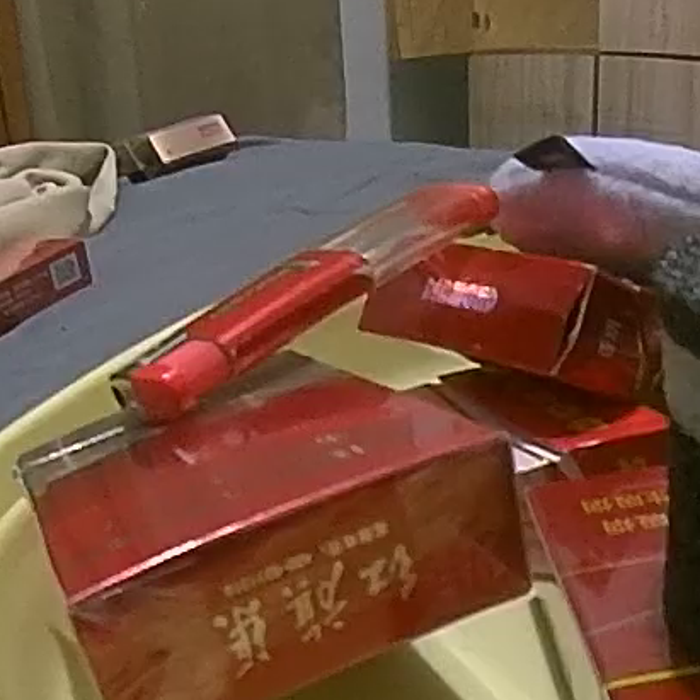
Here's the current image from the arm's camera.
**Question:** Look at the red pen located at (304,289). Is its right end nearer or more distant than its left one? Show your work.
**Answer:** Ends: right (491,186); left (127,410)
Axis, left to right (right, down, forward): [0.63, -0.45, 0.64]
Result: More distant

